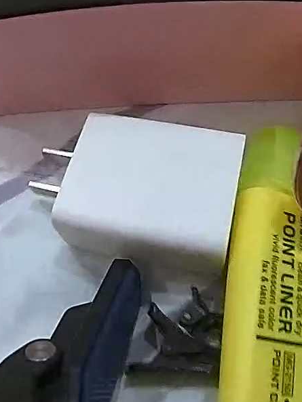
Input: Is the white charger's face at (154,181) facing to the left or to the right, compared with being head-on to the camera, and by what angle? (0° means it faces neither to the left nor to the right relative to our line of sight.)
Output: To the left by 7°.
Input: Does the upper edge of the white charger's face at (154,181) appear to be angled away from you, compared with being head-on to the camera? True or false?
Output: True.
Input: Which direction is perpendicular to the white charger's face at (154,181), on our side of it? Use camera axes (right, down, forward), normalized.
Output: x=-0.12, y=-0.43, z=-0.90
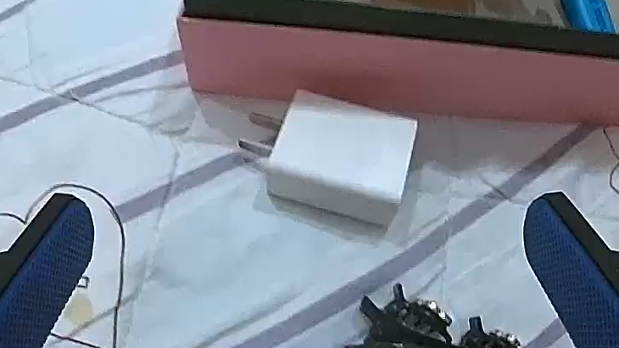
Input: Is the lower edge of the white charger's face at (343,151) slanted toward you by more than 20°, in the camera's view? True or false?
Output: True.
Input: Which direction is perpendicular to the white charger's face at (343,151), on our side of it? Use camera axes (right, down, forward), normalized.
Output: x=0.05, y=-0.45, z=-0.89
